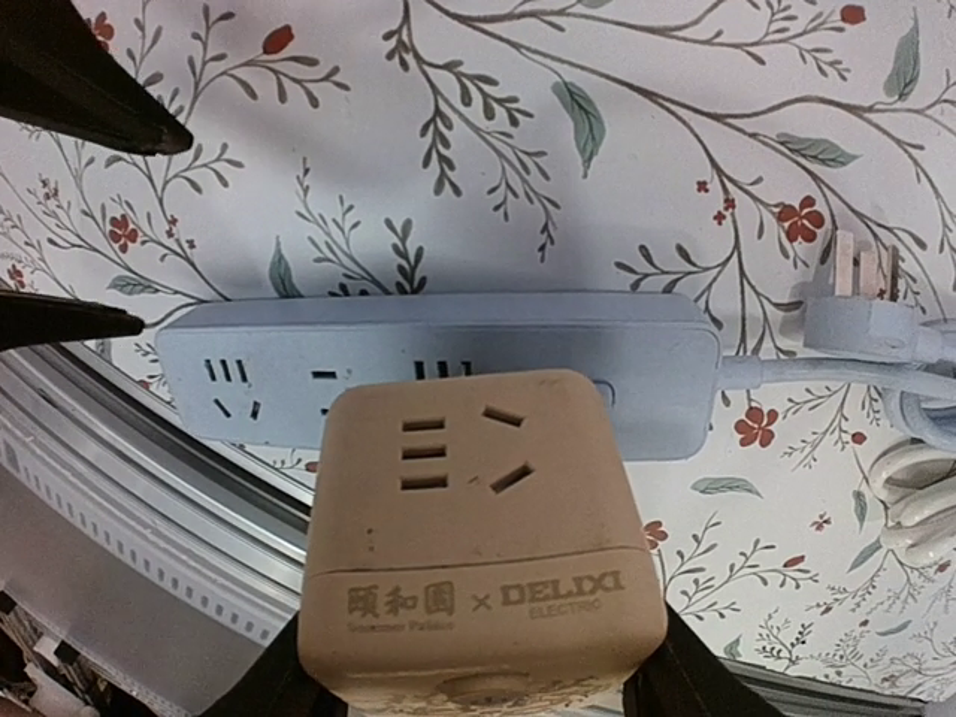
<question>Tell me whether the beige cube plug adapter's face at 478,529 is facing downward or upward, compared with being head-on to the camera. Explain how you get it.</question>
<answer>Normal (right, down, forward): [-0.05, -0.75, -0.66]
Result: up</answer>
